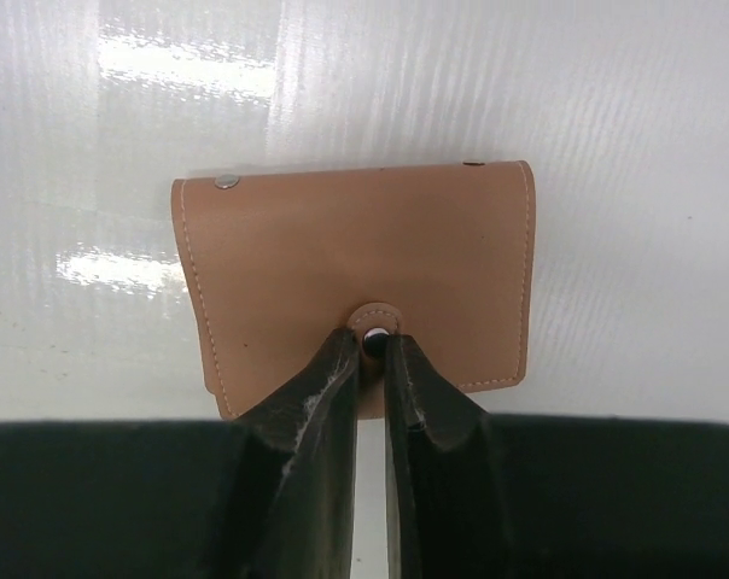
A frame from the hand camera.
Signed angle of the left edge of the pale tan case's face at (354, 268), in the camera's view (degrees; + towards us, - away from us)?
5
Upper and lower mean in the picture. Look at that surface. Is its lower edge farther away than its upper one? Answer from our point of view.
Yes.
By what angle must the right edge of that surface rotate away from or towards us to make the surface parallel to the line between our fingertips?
Turn it 8° towards us.
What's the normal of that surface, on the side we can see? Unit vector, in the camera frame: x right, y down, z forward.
x=0.10, y=0.33, z=-0.94
